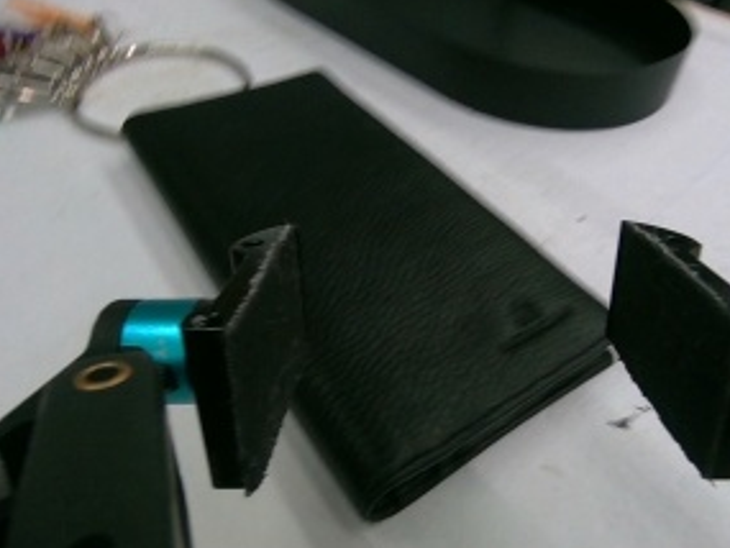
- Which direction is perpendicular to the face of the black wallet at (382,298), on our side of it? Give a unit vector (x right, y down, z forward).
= x=0.00, y=-0.70, z=-0.72
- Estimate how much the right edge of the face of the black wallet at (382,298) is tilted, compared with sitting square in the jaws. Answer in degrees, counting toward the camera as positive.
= -3
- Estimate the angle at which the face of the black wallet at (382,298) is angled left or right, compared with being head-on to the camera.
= 2 degrees right
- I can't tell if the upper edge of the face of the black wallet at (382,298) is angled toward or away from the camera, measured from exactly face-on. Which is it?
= Away
